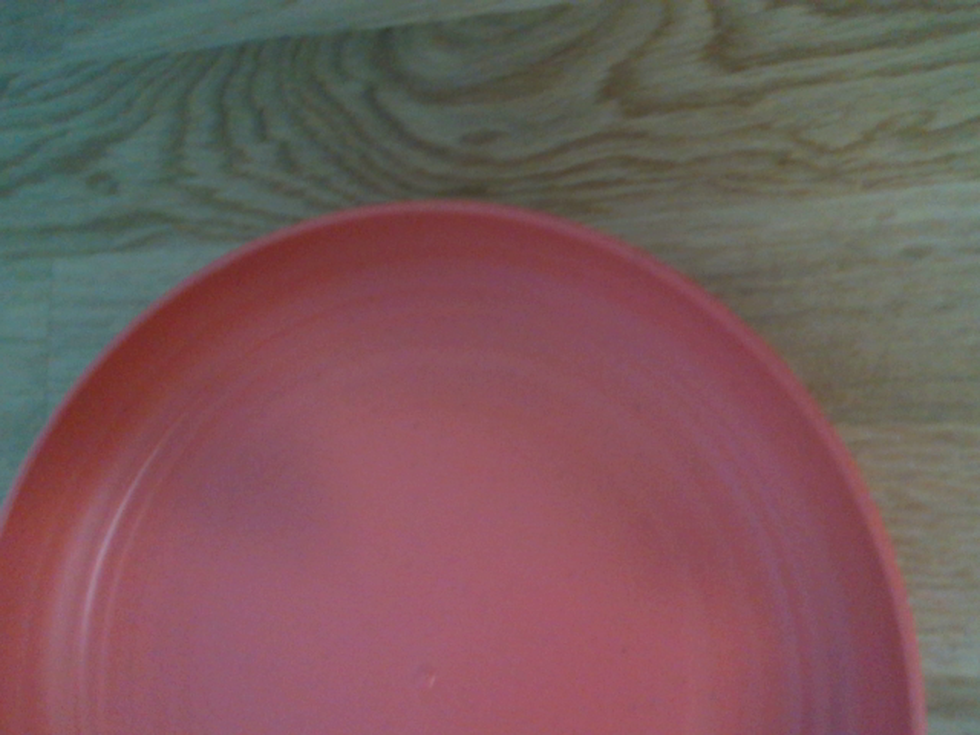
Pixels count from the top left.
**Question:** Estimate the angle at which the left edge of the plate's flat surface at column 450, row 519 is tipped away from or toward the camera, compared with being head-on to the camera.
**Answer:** Away by 13 degrees.

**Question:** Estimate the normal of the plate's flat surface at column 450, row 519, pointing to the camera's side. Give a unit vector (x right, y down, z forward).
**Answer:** [-0.18, -0.05, -0.98]

